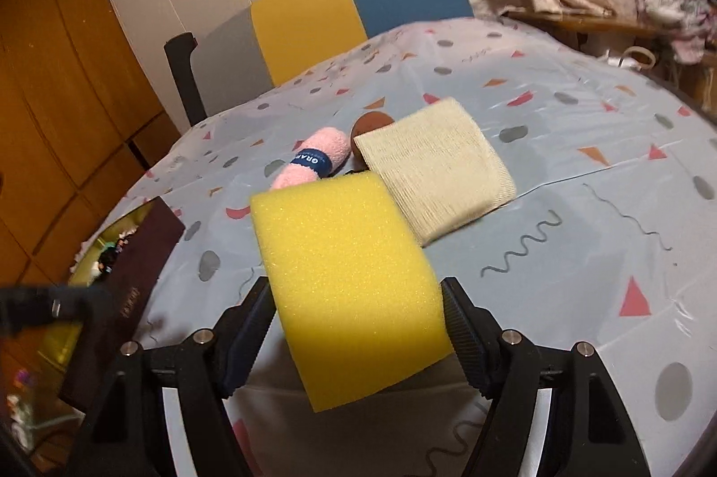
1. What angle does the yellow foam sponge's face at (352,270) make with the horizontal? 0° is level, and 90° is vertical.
29 deg
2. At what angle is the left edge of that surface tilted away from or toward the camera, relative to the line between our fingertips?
Toward by 8 deg
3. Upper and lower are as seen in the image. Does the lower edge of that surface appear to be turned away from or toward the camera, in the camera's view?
Toward
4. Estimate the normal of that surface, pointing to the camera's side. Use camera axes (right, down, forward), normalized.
(0.14, -0.52, -0.84)
